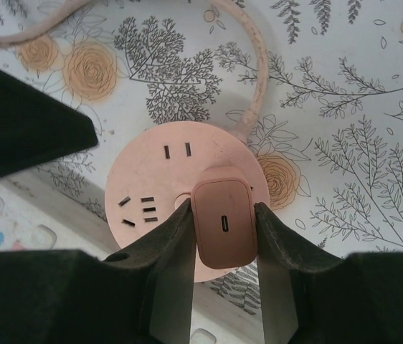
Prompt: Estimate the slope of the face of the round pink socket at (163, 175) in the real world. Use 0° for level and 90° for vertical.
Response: 7°

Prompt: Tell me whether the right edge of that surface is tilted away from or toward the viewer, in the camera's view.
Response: Toward the viewer

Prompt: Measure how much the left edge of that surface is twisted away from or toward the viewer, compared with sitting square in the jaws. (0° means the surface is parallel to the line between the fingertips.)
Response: 0°

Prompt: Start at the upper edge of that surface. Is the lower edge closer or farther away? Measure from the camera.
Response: Farther away

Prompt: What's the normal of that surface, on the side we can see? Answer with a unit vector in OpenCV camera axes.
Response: x=-0.11, y=0.18, z=-0.98

